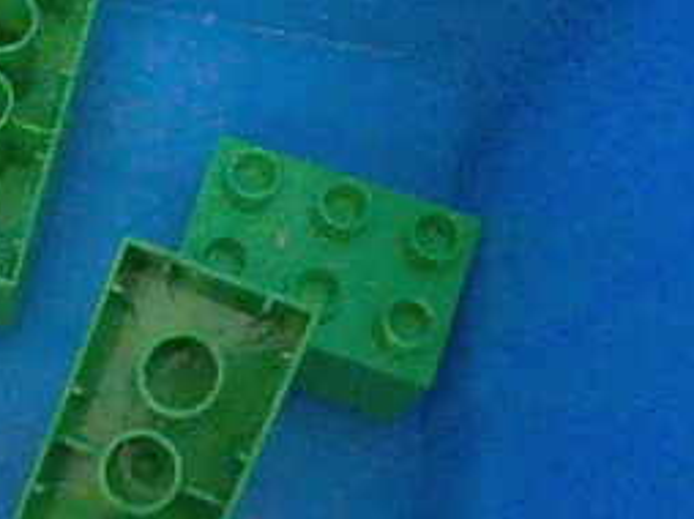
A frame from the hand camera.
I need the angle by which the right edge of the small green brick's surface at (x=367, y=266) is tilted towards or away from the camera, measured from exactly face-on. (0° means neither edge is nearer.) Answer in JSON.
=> {"direction": "away", "degrees": 18}
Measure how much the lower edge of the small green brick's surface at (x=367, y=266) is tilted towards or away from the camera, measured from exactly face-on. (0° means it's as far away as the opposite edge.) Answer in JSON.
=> {"direction": "towards", "degrees": 23}
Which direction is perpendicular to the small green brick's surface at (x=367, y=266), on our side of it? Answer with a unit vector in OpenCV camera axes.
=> (0.28, -0.38, -0.88)
